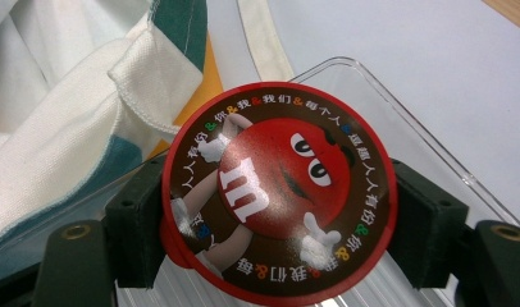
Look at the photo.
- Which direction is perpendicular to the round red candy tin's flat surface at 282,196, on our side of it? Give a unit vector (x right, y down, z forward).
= (0.06, -0.32, -0.95)
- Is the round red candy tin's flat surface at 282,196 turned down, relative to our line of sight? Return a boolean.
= false
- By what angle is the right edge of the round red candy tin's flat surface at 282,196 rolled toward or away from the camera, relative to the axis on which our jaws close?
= away by 1°
